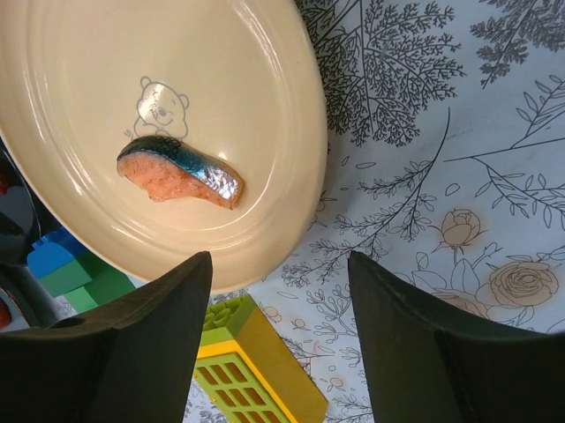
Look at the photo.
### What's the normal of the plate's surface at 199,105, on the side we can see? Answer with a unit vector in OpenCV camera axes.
[-0.40, 0.41, -0.82]

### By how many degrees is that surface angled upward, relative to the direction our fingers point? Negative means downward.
23

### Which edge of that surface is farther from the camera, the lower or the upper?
Lower.

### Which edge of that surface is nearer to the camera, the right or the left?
Right.

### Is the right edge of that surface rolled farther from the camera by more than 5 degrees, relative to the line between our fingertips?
Nope.

